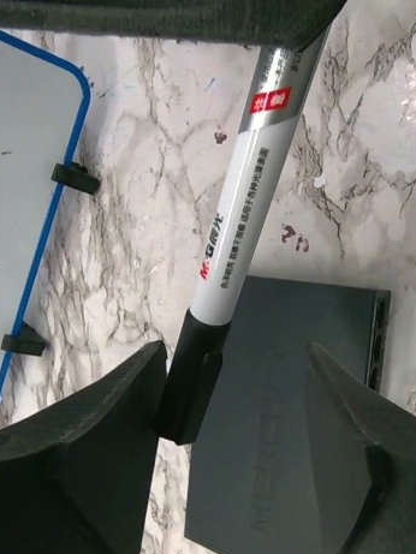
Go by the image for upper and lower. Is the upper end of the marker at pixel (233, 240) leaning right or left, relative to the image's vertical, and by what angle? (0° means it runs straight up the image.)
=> 16 deg right
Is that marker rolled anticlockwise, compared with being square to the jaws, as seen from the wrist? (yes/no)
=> no
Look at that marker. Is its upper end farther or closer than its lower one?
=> closer
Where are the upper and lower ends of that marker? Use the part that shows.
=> (298, 20) and (174, 442)
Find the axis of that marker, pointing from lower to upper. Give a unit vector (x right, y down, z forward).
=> (0.23, -0.85, -0.47)
